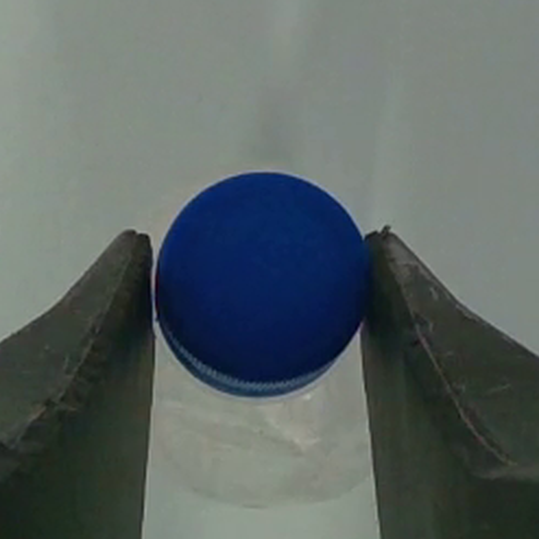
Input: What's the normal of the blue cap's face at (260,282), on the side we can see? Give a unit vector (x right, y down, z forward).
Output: (0.03, -0.28, -0.96)
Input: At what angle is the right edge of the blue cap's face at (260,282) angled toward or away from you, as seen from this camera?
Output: away from me by 1 degree
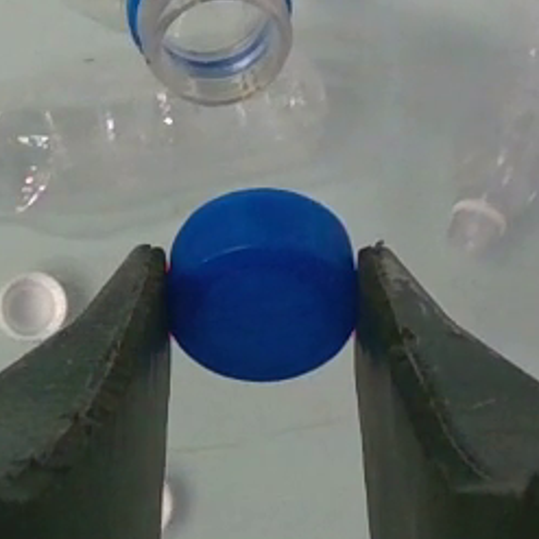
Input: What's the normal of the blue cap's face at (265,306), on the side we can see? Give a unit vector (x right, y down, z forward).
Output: (0.05, 0.56, -0.83)
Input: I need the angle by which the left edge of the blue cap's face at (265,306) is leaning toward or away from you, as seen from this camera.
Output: toward me by 3 degrees
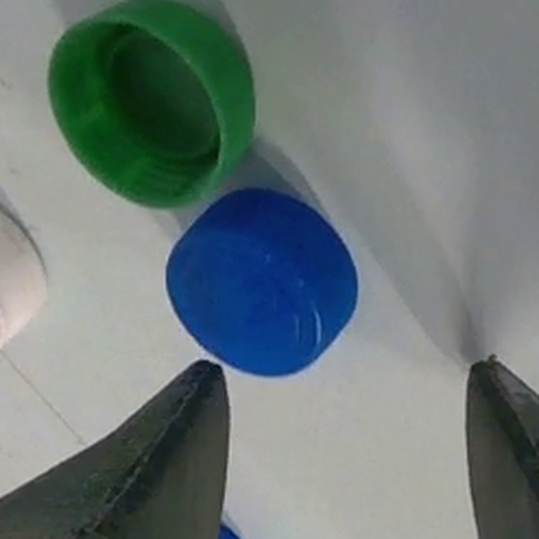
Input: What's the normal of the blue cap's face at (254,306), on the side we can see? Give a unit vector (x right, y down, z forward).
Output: (-0.44, 0.44, -0.78)
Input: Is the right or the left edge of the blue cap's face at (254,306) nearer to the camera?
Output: the right edge
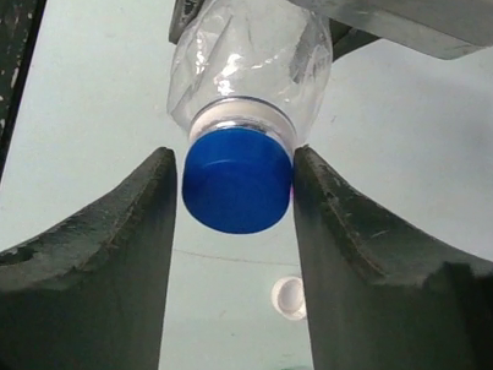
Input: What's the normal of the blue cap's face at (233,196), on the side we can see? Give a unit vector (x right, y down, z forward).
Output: (-0.05, 0.67, -0.74)
